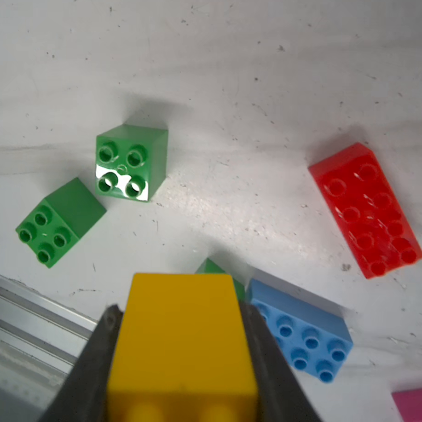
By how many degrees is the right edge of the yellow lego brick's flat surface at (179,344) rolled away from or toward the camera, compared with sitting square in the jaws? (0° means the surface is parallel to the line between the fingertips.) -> 1 degree away
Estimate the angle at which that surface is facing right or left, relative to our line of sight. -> 1 degree right
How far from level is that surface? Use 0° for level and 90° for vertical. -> 86 degrees
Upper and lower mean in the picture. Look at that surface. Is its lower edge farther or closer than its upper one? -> closer
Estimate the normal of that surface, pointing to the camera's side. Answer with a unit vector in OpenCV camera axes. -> x=0.06, y=-0.88, z=-0.47
